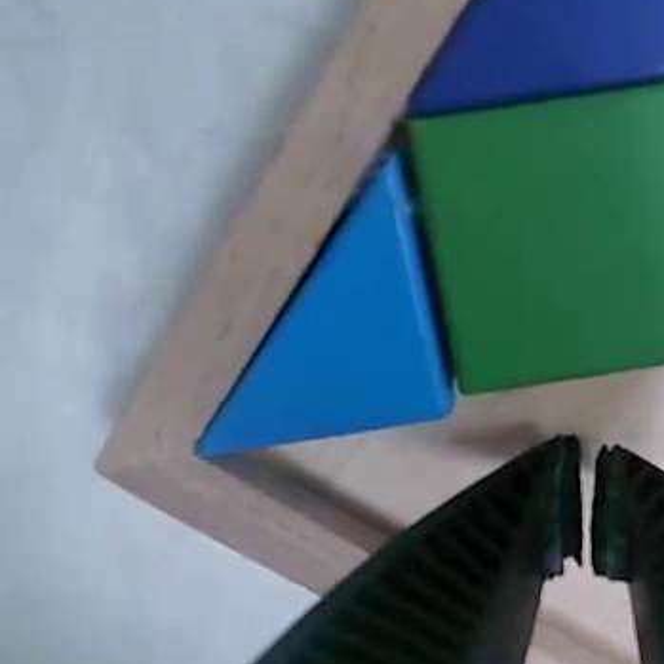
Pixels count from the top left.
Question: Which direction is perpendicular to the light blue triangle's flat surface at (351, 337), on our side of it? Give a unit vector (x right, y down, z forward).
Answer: (-0.29, 0.23, -0.93)

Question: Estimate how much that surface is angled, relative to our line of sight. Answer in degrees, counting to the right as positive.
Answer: -16

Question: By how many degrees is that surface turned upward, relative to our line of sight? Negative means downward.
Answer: -14

